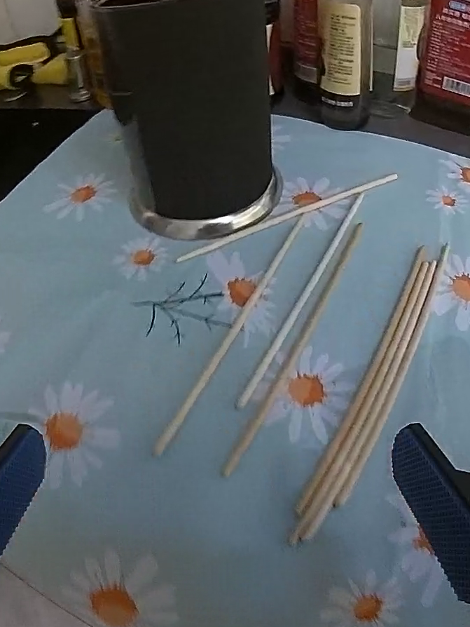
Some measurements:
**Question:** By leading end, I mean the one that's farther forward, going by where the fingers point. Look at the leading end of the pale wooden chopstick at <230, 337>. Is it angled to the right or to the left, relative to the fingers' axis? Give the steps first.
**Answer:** Ends: upper <303, 218>; lower <155, 455>
Axis, lower to upper (right, down, forward): (0.46, -0.73, 0.50)
Fingers: (-0.05, -0.28, 0.96)
Result: right

